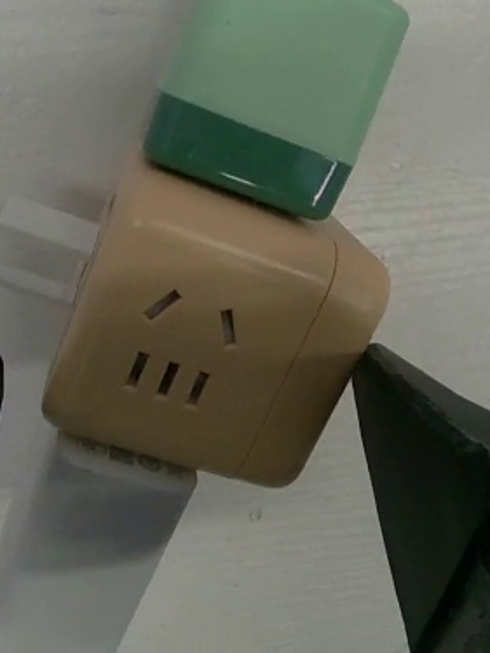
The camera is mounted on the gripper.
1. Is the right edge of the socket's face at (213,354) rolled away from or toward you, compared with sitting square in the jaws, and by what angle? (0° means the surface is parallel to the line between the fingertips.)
Away from me by 5°
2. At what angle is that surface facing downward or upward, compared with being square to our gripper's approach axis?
Upward by 32°
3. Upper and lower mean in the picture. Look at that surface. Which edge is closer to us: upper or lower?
The upper edge
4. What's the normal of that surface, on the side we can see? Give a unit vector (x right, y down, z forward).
[0.14, 0.40, -0.91]
